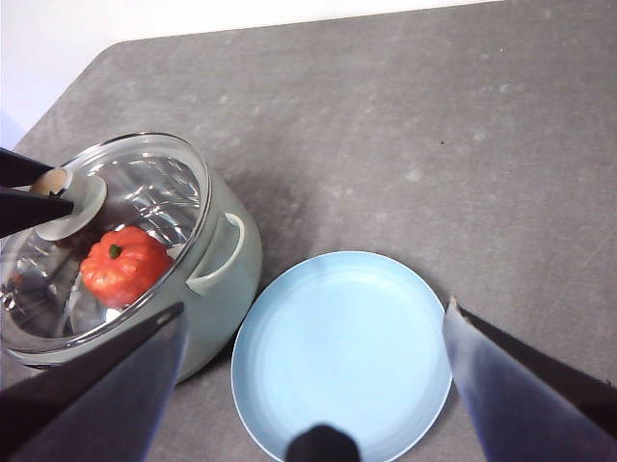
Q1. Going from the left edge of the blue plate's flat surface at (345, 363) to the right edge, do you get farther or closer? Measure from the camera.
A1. closer

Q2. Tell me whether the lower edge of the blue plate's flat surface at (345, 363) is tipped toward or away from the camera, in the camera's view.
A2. toward the camera

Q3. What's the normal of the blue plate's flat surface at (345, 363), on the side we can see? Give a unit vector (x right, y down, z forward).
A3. (-0.31, -0.56, -0.77)

